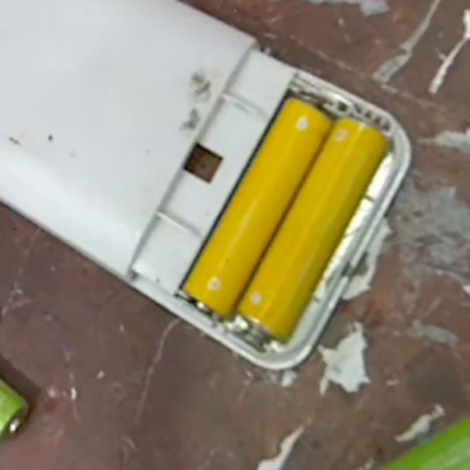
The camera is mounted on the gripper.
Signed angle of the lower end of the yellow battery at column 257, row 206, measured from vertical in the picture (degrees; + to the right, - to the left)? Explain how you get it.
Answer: Ends: lower column 203, row 306; upper column 313, row 105
Result: -29
